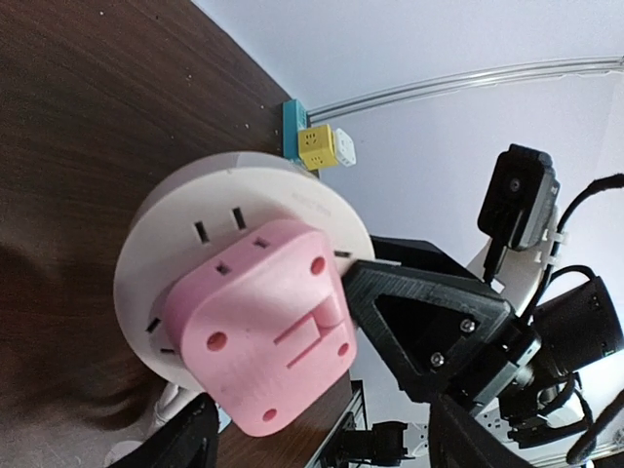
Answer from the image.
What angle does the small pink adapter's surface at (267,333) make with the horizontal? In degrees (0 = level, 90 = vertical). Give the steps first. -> Normal (right, down, forward): (0.56, 0.25, -0.79)
Up: (0.92, -0.18, -0.34)
Result: 43°.
